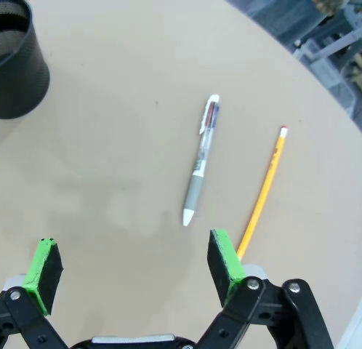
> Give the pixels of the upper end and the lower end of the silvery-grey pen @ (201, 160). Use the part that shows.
(214, 94) and (185, 226)
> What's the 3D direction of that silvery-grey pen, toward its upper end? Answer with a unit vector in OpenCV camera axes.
[0.23, -0.95, 0.22]
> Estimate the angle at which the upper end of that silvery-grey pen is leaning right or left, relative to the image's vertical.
right by 12 degrees
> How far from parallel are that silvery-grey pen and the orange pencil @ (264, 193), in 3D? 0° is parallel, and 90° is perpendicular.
11 degrees
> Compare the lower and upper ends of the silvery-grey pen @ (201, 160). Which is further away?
upper
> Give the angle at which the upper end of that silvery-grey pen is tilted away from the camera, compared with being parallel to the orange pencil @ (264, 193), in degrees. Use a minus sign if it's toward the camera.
-2
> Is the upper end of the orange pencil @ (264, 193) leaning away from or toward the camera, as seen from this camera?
away
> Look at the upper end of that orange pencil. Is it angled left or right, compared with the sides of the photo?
right
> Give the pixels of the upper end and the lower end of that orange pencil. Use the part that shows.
(285, 125) and (237, 258)
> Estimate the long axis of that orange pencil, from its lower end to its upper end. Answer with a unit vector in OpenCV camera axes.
[0.41, -0.88, 0.25]
